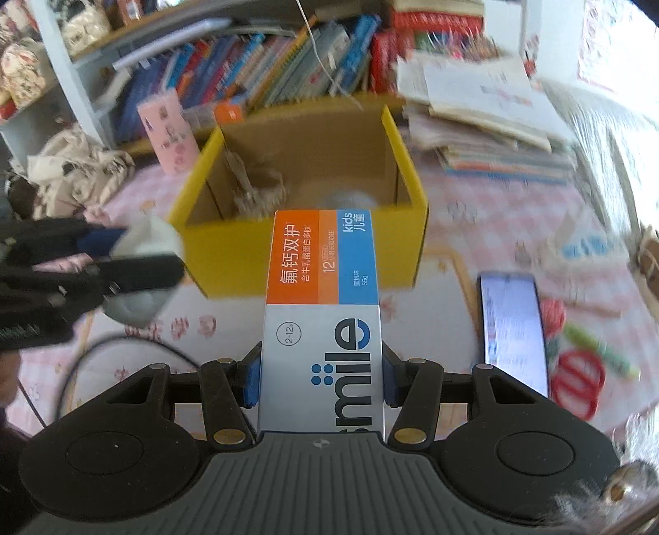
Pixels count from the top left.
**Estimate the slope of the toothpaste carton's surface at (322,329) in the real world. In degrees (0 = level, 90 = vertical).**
10 degrees

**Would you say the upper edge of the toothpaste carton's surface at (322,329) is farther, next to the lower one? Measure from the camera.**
yes

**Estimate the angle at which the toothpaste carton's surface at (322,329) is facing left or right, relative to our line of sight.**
1 degree left

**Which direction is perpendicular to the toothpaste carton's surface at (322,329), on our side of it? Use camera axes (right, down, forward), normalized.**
x=0.01, y=-0.49, z=-0.87

